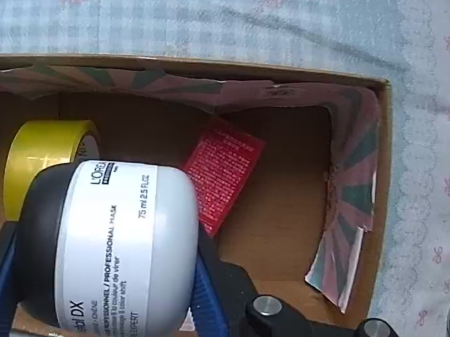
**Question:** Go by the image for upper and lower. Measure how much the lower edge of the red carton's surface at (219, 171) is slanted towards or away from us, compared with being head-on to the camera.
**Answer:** Away by 5°.

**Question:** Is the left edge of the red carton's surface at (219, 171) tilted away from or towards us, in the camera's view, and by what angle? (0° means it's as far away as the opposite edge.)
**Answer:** 0°.

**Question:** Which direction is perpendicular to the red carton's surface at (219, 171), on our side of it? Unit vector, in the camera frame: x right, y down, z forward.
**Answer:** [0.02, 0.08, -1.00]

